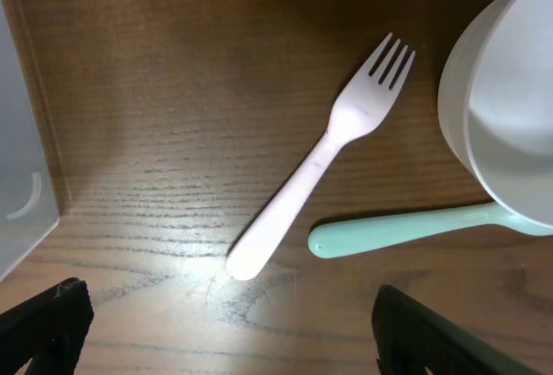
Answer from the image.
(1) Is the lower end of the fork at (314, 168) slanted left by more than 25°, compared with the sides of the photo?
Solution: yes
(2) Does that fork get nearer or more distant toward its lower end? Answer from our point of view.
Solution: more distant
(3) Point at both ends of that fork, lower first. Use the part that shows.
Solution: (234, 277) and (406, 42)
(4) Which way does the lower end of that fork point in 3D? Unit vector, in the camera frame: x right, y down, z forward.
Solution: [-0.55, 0.79, 0.29]
